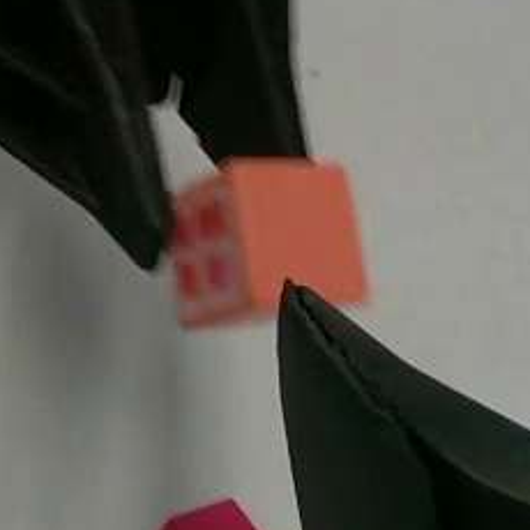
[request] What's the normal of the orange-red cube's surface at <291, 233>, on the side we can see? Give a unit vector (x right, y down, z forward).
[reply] x=0.56, y=-0.21, z=-0.80
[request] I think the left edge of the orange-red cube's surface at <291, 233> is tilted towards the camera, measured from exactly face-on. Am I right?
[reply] Yep
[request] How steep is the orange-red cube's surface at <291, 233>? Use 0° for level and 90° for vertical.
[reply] 42 degrees
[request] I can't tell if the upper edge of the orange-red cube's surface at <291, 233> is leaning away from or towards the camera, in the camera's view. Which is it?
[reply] Away
